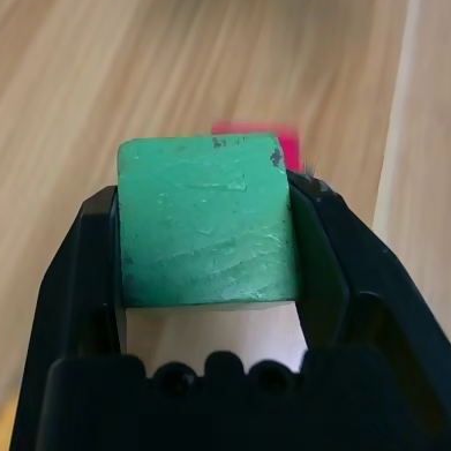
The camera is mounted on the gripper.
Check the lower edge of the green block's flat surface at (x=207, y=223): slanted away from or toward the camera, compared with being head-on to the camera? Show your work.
Normal (right, down, forward): (0.12, -0.22, -0.97)
Result: Toward
